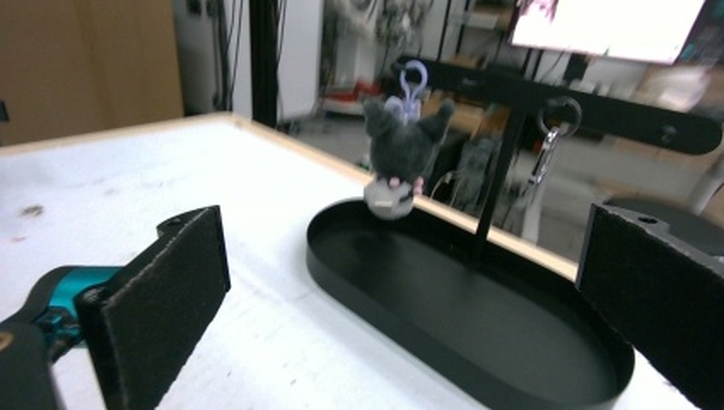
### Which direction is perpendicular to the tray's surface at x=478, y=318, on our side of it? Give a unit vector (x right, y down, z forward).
(0.11, -0.86, -0.50)

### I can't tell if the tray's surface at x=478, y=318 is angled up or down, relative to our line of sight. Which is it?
Up.

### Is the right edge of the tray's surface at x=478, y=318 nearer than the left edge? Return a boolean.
False

